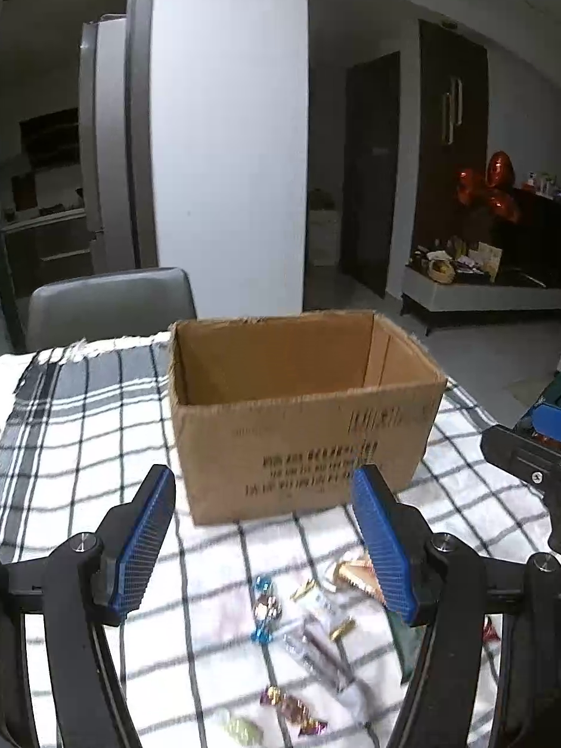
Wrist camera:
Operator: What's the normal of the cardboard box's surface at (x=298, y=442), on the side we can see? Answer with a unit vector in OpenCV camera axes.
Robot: x=0.22, y=0.55, z=-0.81
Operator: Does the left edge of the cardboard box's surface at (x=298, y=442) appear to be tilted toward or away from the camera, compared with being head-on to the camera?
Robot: toward
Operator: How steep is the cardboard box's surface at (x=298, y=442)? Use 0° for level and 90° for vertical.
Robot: 89 deg
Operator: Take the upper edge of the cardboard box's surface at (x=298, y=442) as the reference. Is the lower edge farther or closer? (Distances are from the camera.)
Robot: farther
